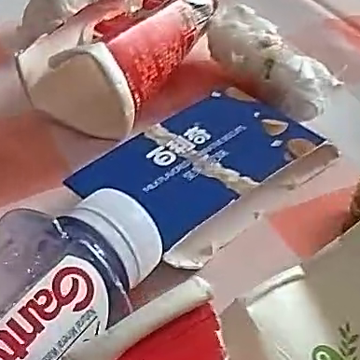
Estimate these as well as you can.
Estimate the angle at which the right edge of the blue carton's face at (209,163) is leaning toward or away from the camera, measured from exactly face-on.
Away from the camera by 3 deg.

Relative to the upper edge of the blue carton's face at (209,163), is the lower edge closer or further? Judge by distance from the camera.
Closer.

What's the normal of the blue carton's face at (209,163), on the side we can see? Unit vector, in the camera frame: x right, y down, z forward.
[0.00, -0.74, -0.68]

